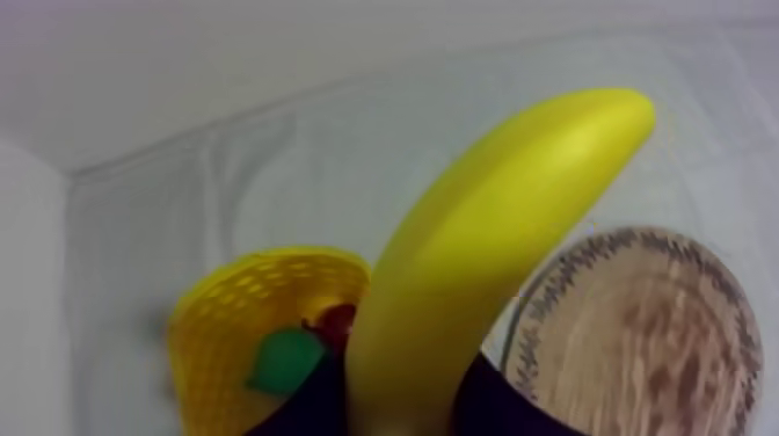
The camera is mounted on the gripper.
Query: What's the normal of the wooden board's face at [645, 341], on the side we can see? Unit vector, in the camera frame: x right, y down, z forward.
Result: [-0.08, -0.30, -0.95]
